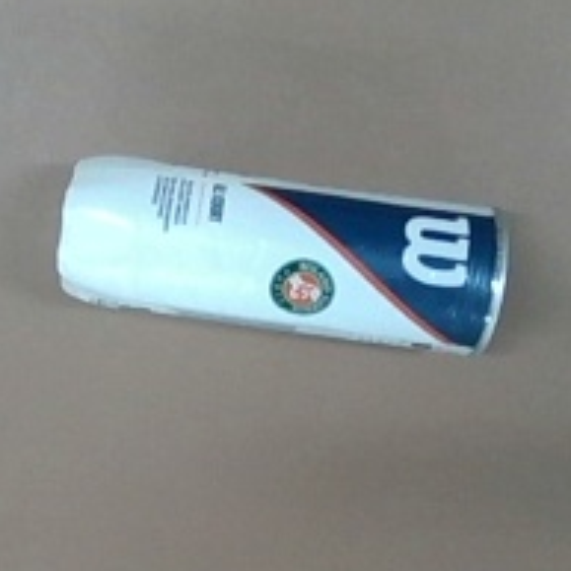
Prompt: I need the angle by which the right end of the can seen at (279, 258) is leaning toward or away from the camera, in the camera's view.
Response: Away from the camera by 1°.

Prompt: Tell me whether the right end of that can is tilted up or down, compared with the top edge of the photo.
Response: Down.

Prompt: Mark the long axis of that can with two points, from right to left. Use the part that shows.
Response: (502, 294) and (60, 224)

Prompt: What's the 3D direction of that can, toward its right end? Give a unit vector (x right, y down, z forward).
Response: [0.99, 0.16, 0.03]

